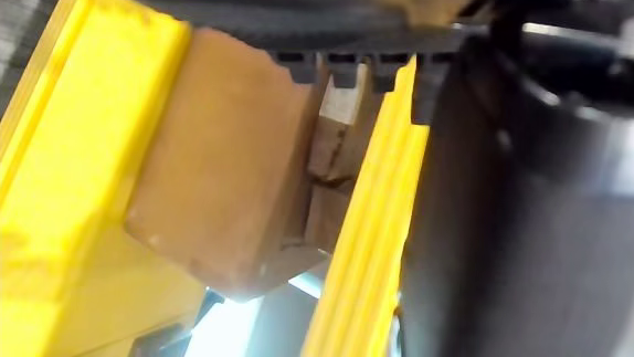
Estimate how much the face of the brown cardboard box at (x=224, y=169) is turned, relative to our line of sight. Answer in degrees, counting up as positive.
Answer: -3
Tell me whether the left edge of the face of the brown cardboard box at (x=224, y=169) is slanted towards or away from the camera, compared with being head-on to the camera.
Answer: away
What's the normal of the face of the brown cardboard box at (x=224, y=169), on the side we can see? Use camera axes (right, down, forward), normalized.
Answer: (-0.47, 0.09, -0.88)
